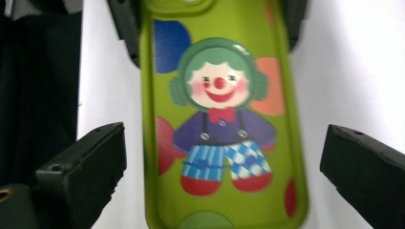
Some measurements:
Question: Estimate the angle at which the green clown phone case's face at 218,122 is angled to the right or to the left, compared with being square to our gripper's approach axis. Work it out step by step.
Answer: Normal (right, down, forward): x=0.01, y=-0.17, z=-0.98
Fingers: x=-0.01, y=-0.31, z=0.95
Result: 0 degrees

